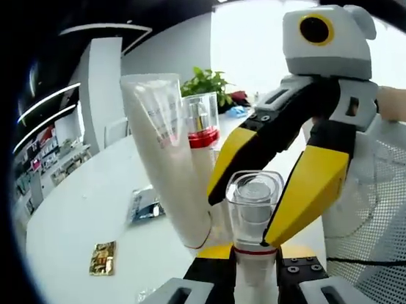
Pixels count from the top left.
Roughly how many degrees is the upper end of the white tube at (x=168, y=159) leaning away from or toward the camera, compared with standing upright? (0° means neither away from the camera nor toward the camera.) 5° away
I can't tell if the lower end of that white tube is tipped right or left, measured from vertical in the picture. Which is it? Right
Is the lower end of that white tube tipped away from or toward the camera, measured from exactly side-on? Away
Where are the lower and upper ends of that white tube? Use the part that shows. (x=204, y=246) and (x=149, y=67)
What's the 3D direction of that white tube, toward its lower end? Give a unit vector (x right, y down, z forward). [0.23, 0.93, 0.29]
